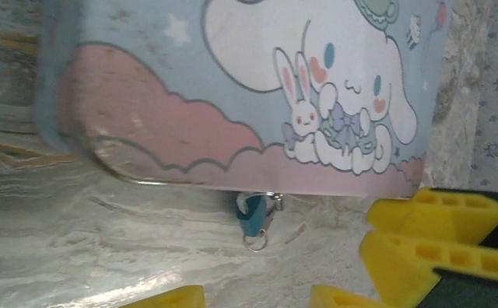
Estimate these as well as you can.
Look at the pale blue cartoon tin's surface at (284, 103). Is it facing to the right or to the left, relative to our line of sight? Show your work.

Normal (right, down, forward): x=0.62, y=0.07, z=-0.78
Result: to the right

